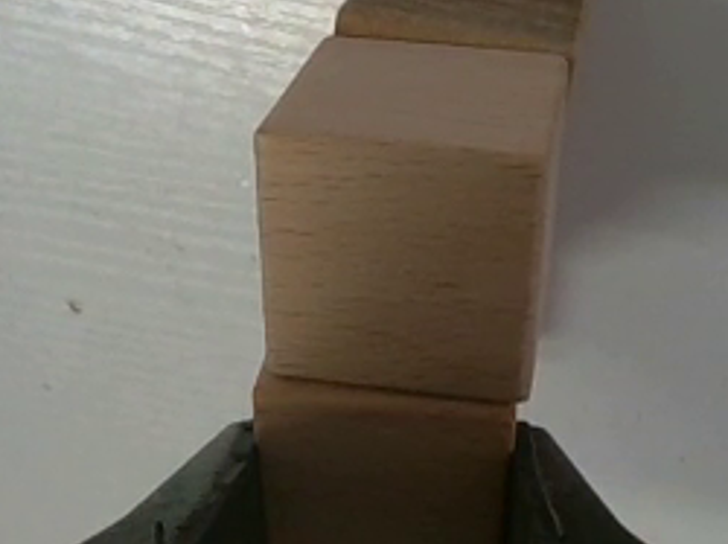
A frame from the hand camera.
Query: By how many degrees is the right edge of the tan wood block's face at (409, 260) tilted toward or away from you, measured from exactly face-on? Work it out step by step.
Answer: Normal (right, down, forward): [-0.19, 0.48, -0.86]
Result: toward me by 10 degrees
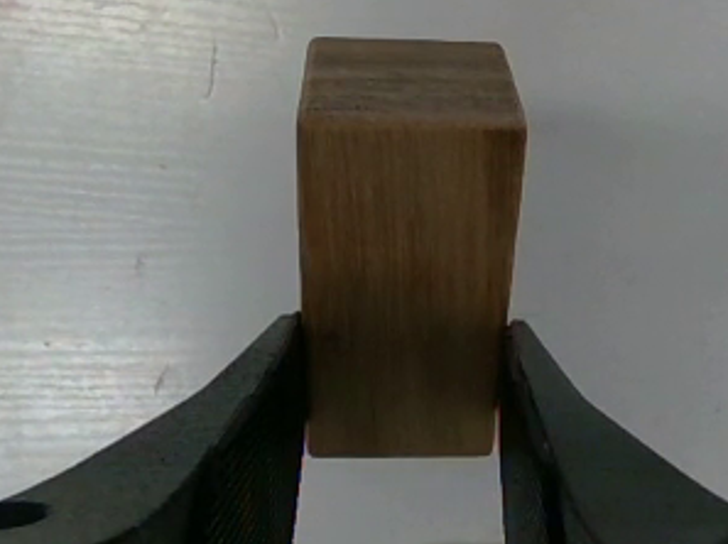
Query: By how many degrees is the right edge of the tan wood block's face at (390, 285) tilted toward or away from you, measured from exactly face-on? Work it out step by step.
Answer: Normal (right, down, forward): [-0.06, 0.53, -0.85]
Result: toward me by 2 degrees
